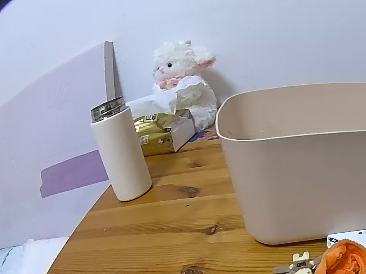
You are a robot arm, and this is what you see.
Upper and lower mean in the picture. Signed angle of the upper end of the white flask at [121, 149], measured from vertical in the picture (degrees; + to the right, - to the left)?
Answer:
-19
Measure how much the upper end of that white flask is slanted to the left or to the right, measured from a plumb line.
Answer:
to the left by 1 deg
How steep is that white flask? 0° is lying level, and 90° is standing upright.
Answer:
89 deg
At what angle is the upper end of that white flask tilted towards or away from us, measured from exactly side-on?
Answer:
towards us by 16 deg
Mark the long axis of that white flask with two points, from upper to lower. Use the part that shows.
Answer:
[106, 101] and [138, 196]
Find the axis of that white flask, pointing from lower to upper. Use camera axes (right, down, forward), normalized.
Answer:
(-0.26, -0.92, -0.30)
